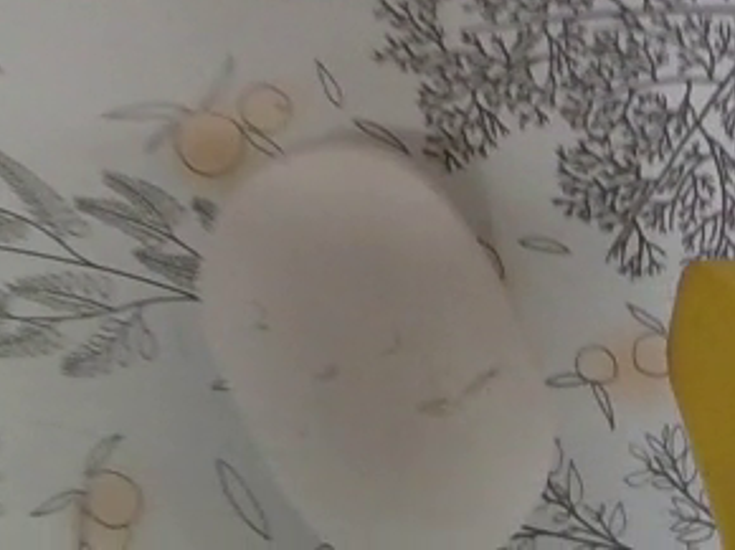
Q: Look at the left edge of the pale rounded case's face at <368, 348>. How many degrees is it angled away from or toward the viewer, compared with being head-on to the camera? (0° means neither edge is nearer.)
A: away from the viewer by 4 degrees
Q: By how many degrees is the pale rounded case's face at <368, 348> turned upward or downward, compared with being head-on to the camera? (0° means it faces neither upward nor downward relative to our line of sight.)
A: downward by 15 degrees
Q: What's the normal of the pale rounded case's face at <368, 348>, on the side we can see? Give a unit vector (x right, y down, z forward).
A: [-0.06, 0.19, -0.98]
